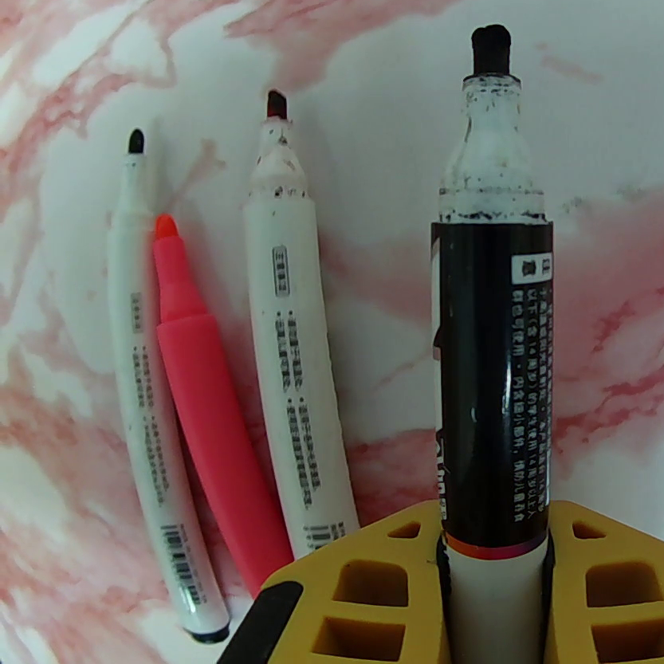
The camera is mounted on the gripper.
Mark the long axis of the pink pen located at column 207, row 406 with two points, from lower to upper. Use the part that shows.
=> column 278, row 587 and column 165, row 214
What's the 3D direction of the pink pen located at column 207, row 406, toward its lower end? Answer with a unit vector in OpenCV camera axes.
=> [0.27, 0.96, -0.06]
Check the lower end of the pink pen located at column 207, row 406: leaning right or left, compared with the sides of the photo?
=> Right
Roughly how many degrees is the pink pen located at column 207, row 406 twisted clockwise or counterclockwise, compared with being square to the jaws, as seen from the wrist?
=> 20 deg counterclockwise
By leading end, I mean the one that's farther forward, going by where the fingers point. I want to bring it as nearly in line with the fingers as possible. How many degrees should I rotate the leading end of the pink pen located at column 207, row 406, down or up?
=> Turn it 56 deg down
